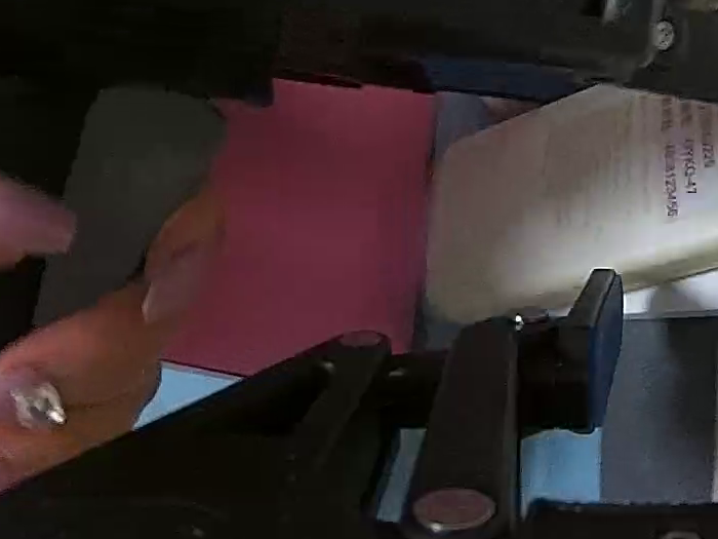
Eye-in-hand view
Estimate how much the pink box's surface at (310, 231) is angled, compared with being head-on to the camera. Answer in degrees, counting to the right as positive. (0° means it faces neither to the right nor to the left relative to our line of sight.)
30

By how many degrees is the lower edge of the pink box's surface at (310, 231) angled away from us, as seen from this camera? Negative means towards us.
-6

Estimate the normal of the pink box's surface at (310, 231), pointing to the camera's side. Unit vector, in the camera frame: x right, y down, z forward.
x=0.55, y=-0.06, z=-0.83

